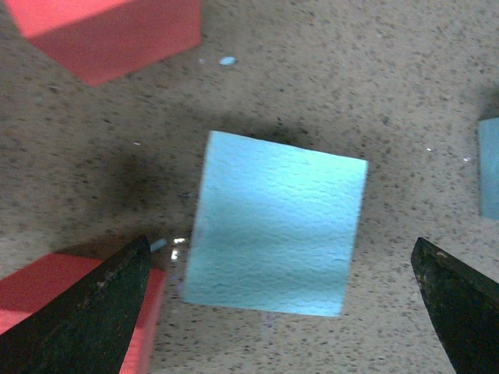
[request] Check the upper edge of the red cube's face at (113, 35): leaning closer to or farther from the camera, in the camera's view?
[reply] Closer to the camera.
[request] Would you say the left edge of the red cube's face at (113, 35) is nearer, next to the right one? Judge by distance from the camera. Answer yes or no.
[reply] Yes.
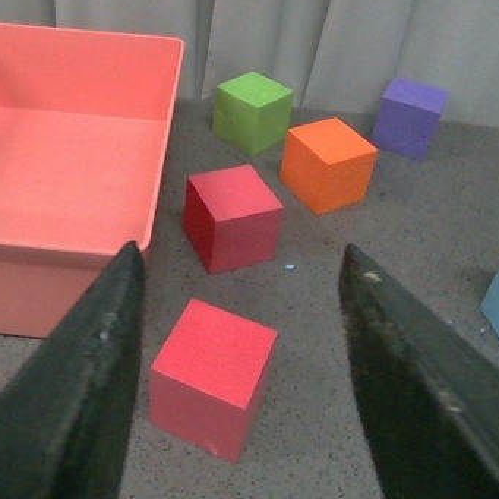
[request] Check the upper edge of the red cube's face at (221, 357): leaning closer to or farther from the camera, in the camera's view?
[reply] Farther from the camera.
